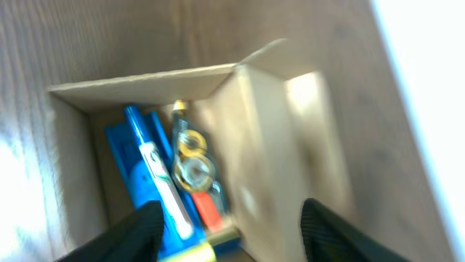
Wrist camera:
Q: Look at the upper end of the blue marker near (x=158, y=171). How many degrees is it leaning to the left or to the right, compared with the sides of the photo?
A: 25° to the left.
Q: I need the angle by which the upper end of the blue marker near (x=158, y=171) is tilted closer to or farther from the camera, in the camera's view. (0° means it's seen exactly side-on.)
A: 8° closer to the camera.
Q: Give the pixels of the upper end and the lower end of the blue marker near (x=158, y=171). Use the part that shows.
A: (x=128, y=106) and (x=189, y=237)
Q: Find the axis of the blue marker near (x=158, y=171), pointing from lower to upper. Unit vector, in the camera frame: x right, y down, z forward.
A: [-0.39, -0.92, -0.10]
